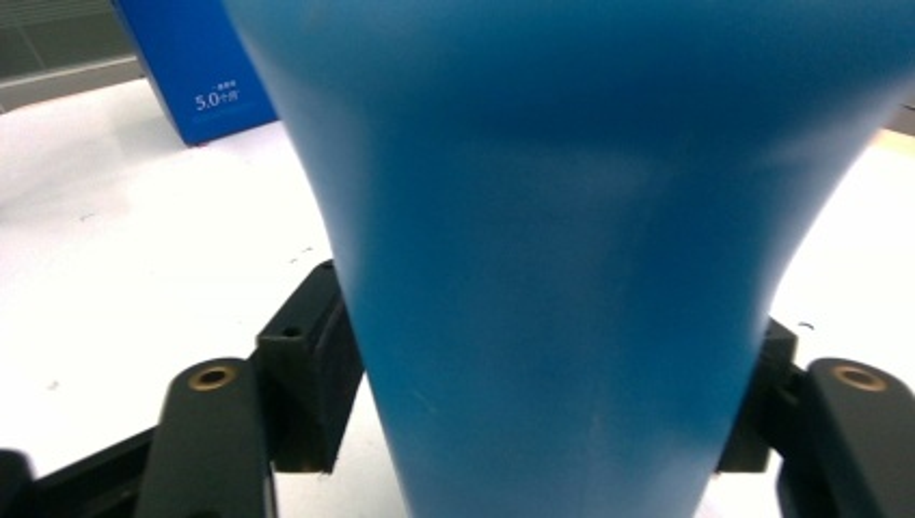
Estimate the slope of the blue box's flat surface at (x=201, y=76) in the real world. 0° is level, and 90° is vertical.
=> 89 degrees
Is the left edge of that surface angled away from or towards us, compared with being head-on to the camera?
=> Towards
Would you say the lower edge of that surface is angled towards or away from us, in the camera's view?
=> Away
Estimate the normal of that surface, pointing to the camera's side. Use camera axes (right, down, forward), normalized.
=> [0.62, 0.46, -0.64]
